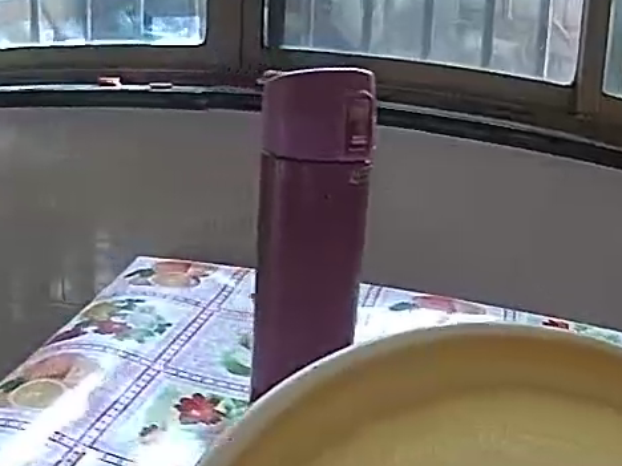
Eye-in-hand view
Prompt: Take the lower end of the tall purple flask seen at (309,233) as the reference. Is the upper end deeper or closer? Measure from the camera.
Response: Closer

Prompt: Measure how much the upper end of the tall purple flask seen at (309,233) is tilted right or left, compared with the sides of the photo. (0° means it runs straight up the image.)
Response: 6° right

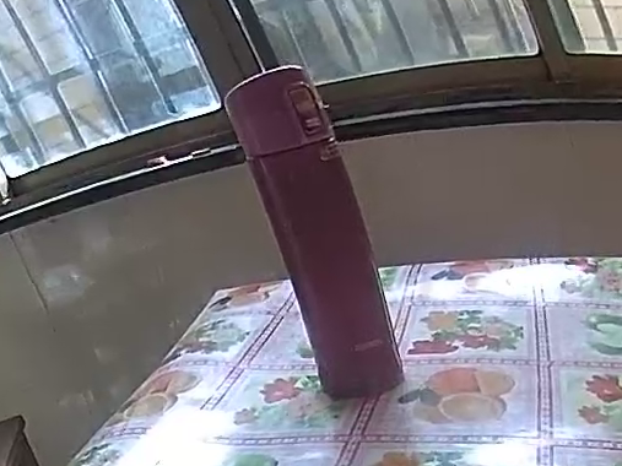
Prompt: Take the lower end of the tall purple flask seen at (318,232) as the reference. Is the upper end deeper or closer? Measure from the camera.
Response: Closer

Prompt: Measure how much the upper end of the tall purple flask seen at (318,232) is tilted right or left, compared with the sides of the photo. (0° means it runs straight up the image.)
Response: 19° left

